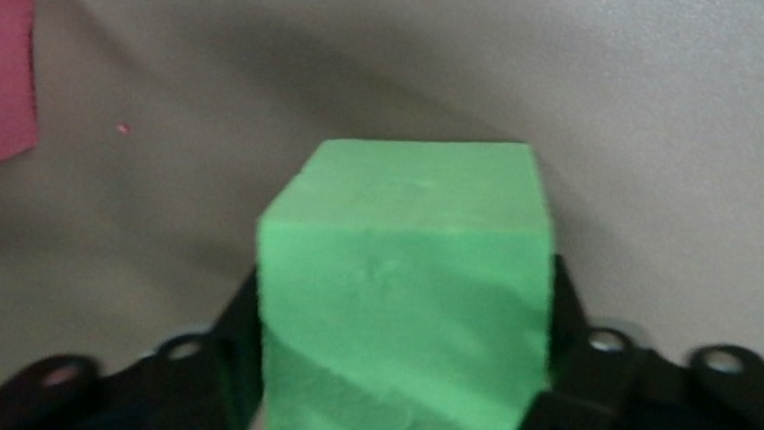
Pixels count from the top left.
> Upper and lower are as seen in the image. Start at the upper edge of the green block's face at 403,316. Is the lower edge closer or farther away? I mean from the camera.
farther away
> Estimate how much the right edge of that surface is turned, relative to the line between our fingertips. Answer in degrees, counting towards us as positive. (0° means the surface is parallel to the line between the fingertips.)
4
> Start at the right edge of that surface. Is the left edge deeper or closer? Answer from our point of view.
deeper
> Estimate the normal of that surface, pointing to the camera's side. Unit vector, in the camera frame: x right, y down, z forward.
(-0.16, 0.35, -0.92)
